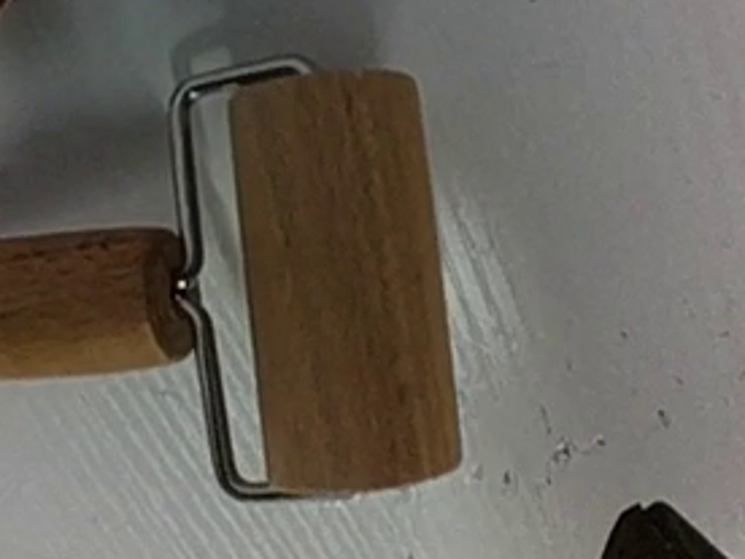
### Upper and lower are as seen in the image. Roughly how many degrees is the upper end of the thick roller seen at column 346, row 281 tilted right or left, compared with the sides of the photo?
6 degrees left

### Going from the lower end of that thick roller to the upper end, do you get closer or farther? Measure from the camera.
closer

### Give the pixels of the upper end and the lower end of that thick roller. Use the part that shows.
column 325, row 72 and column 366, row 490

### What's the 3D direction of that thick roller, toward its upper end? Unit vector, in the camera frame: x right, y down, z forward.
[-0.09, -0.98, -0.16]

